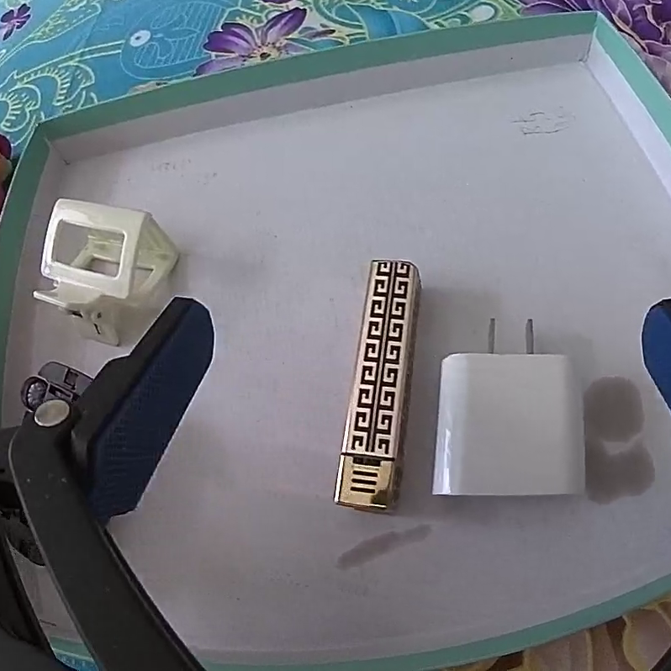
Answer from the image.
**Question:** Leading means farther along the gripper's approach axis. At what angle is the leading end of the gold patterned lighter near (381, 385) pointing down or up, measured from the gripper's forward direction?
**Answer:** Up by 36 degrees.

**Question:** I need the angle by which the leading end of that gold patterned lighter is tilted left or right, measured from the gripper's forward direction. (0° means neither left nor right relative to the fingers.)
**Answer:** Right by 7 degrees.

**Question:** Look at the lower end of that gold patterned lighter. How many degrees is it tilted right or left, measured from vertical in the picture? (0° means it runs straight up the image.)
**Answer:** Left by 8 degrees.

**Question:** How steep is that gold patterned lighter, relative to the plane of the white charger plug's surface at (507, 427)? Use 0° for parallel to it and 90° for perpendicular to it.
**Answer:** 0 degrees.

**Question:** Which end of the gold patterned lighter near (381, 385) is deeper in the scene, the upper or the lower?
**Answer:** The upper end.

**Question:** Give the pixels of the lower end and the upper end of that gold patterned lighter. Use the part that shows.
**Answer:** (364, 509) and (399, 260)

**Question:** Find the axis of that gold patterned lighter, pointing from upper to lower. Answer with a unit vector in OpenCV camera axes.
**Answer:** [-0.18, 0.94, -0.30]

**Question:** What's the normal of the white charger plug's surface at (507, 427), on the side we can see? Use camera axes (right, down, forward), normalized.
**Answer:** [-0.19, -0.34, -0.92]

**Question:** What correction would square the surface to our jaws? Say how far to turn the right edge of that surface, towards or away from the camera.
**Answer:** Turn it away from the camera by 2 degrees.

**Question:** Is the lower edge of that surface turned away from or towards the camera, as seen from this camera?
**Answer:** Towards the camera.

